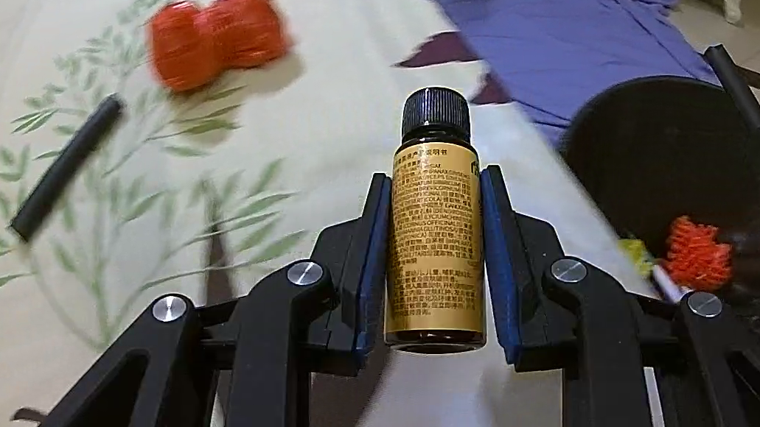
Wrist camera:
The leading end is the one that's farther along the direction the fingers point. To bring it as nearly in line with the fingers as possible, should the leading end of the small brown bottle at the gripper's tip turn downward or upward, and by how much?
Turn it downward by 34°.
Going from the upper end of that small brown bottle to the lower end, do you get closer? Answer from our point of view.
Yes.
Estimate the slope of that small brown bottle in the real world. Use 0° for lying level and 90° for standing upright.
6°.
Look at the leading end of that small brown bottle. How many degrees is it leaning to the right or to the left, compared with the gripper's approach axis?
To the left by 1°.
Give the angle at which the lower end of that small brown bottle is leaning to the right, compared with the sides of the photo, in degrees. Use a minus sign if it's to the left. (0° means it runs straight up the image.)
1
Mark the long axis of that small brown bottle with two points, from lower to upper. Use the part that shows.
(439, 352) and (434, 87)
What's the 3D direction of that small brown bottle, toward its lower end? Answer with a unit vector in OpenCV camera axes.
x=-0.05, y=0.92, z=-0.38
